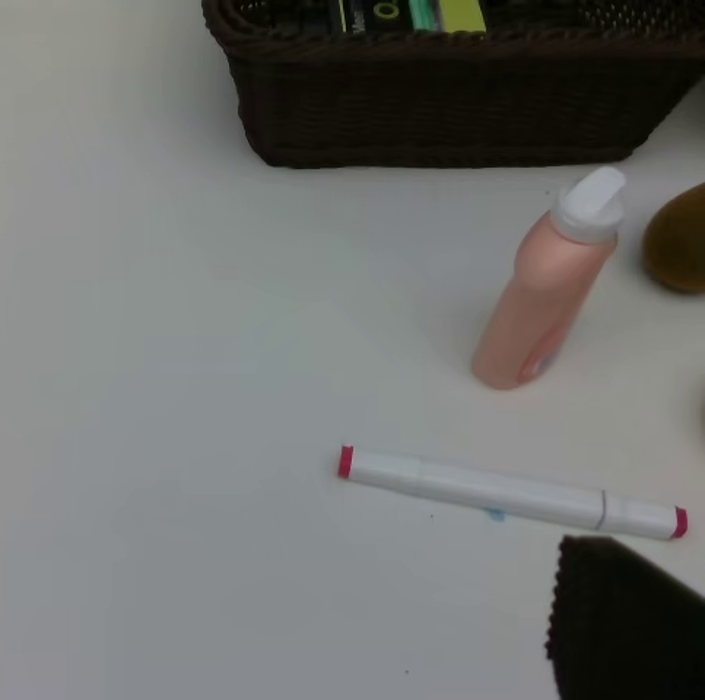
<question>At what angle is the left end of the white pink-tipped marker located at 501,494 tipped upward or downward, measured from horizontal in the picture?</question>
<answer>up by 11 degrees</answer>
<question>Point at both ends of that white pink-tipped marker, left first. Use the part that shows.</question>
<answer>337,463 and 686,529</answer>
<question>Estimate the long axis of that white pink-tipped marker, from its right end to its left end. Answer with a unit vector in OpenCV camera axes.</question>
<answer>[-0.99, -0.17, 0.00]</answer>
